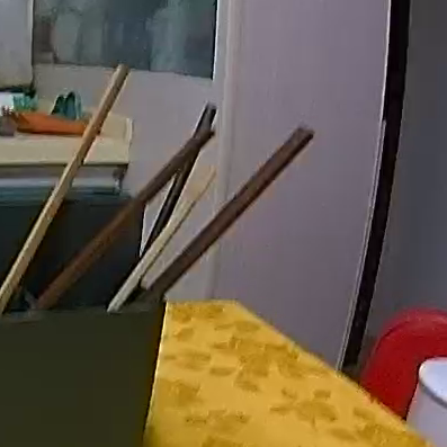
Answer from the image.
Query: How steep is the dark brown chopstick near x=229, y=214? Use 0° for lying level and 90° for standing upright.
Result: 53 deg
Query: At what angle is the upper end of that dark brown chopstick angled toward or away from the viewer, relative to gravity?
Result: 10 deg away
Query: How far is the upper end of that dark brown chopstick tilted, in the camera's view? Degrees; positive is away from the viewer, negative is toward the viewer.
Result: -1
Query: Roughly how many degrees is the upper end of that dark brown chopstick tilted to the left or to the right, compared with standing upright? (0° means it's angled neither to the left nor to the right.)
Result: 36 deg right
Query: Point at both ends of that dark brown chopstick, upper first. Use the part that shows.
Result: x=309, y=127 and x=147, y=300
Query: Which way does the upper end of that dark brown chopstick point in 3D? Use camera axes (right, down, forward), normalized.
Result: [0.69, -0.72, -0.03]
